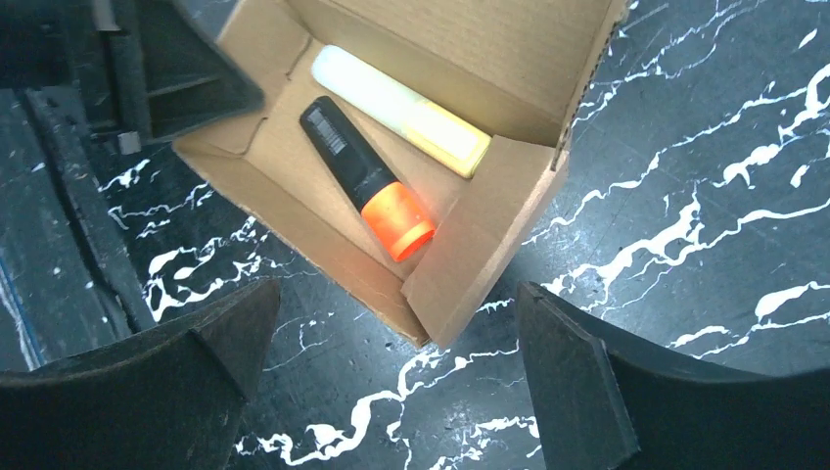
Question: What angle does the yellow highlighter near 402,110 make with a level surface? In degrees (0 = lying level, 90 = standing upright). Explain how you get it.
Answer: Ends: left 316,56; right 481,160
Axis, right to left (right, down, forward): (-0.73, -0.57, 0.39)
Up: (-0.20, -0.01, -0.98)
Result: 14°

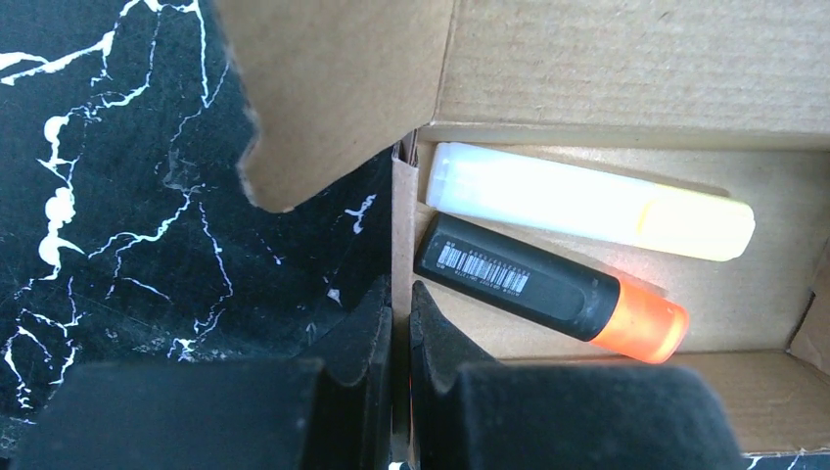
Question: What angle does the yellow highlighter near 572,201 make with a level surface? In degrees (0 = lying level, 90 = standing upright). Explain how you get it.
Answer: Ends: right 751,236; left 430,174
Axis, left to right (right, down, forward): (0.97, 0.17, 0.15)
Up: (0.17, 0.31, -0.94)
Result: 5°

